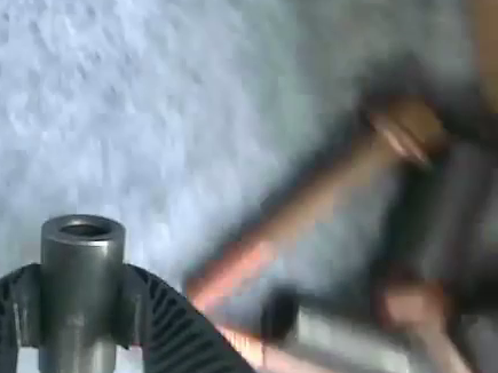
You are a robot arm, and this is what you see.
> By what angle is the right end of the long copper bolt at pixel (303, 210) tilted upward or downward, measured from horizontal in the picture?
Upward by 39 degrees.
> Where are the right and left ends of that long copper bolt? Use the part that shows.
(430, 107) and (191, 301)
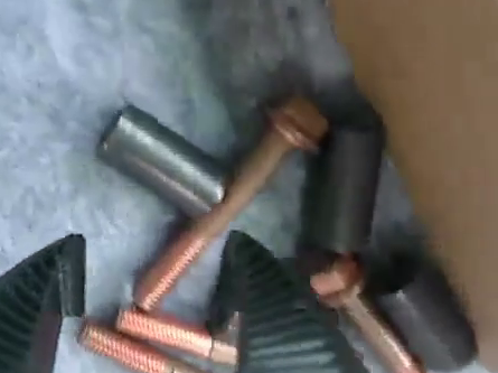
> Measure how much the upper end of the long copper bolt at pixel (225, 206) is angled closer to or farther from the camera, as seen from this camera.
Closer to the camera by 7 degrees.
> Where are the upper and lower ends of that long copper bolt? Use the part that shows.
(314, 105) and (138, 306)
